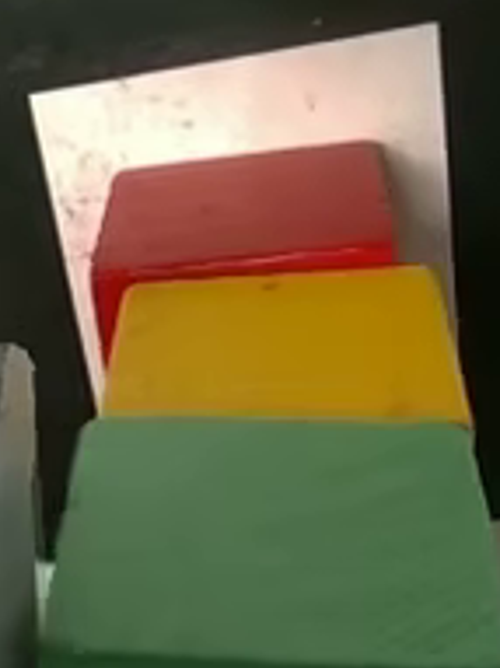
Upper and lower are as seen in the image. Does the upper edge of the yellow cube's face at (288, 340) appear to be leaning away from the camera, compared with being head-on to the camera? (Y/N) Y
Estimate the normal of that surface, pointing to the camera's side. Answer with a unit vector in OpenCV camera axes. x=-0.07, y=-0.89, z=-0.45
